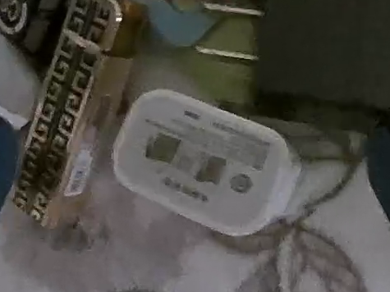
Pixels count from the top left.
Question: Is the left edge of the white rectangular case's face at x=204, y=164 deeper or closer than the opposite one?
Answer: deeper

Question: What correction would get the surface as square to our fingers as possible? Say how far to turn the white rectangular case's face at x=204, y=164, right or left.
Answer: turn it right by 20°

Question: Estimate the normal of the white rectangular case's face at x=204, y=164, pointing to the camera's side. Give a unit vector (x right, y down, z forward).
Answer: (-0.27, -0.02, -0.96)

